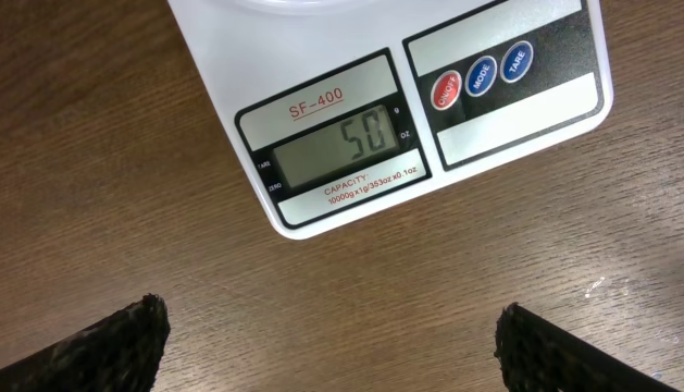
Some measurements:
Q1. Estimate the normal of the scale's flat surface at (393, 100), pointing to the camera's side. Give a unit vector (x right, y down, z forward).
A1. [0.00, 0.27, -0.96]

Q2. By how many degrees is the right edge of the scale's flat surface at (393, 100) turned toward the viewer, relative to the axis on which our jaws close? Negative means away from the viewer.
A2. 1

